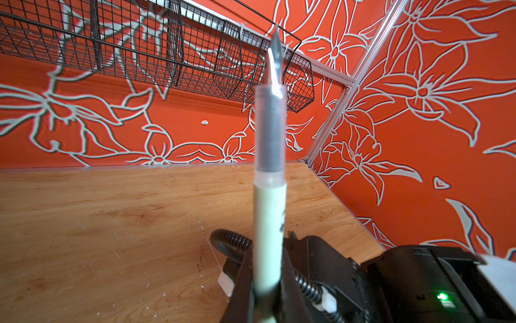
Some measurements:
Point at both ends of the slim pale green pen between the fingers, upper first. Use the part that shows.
(272,26) and (266,322)
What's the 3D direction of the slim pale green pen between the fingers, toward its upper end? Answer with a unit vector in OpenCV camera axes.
(0.01, -0.97, -0.24)
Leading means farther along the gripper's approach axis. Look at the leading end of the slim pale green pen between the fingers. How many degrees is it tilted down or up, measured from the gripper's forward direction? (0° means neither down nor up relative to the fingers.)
up by 75°
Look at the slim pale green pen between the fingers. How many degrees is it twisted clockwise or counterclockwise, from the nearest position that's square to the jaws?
clockwise by 1°
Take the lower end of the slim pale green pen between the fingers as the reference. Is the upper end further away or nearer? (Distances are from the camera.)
nearer
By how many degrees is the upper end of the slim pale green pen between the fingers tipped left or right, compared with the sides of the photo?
right by 1°
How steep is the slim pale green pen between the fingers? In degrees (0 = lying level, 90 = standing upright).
62°
